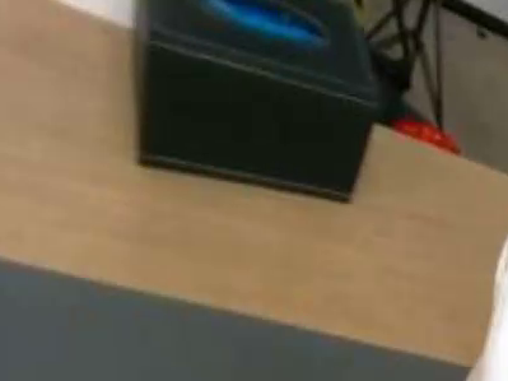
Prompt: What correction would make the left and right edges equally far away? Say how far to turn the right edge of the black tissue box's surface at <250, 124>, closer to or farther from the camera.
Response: Turn it closer to the camera by 8°

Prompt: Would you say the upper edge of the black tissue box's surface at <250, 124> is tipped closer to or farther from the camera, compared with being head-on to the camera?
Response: Closer

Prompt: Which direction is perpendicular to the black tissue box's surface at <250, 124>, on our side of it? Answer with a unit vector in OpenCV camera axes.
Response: x=0.12, y=0.64, z=-0.76

